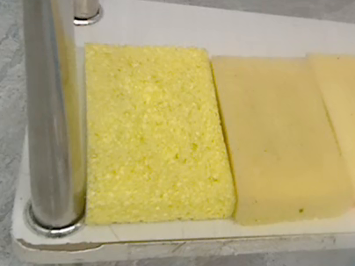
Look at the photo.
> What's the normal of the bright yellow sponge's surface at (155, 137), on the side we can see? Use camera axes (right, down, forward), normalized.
(0.10, -0.68, -0.73)
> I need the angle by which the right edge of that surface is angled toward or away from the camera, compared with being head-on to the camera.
away by 6°
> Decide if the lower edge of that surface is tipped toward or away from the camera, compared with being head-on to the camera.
toward
